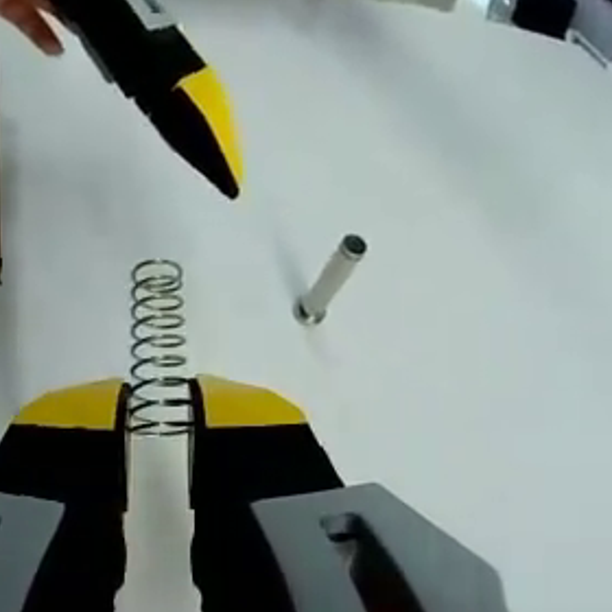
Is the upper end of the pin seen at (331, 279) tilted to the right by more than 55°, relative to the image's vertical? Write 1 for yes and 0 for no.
0
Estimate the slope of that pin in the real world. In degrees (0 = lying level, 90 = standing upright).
88°
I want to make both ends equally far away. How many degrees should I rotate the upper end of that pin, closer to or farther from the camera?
Turn it 51° farther from the camera
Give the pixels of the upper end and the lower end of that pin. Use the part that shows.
(360, 236) and (301, 321)
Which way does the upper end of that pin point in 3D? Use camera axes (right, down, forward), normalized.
[0.33, -0.48, -0.81]
